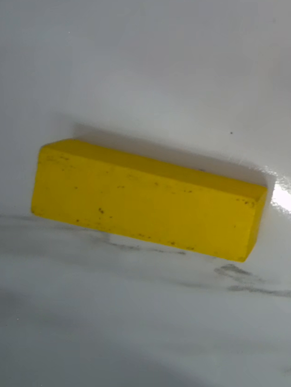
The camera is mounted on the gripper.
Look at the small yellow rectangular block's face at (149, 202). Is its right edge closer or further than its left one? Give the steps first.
Normal (right, down, forward): (-0.53, 0.32, -0.79)
Result: closer
